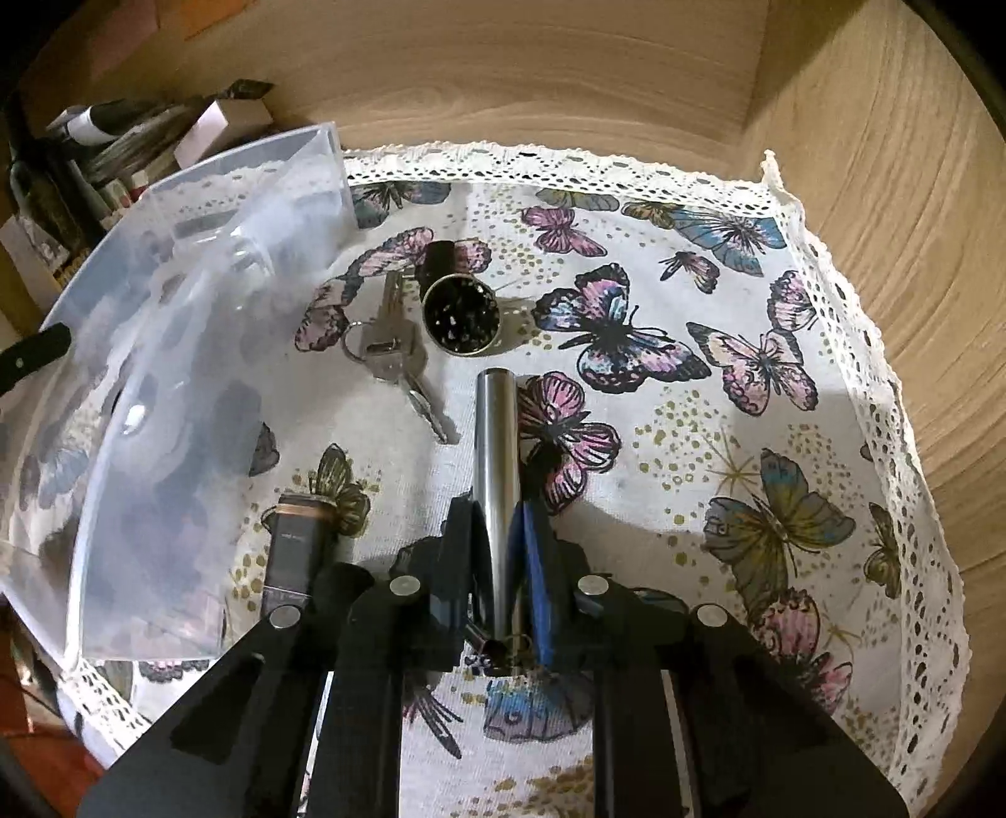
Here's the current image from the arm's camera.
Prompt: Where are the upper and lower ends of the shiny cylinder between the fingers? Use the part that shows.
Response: (496,368) and (496,640)

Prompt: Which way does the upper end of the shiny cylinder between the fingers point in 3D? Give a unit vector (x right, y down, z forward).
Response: (-0.01, -0.84, 0.55)

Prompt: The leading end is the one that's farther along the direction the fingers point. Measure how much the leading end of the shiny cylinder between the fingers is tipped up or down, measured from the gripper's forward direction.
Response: 43 degrees up

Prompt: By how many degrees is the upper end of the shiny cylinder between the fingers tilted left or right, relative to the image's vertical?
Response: 0 degrees

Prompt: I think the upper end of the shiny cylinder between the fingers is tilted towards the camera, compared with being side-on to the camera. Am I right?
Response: no

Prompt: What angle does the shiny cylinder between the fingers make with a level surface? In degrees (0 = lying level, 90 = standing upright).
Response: 2 degrees

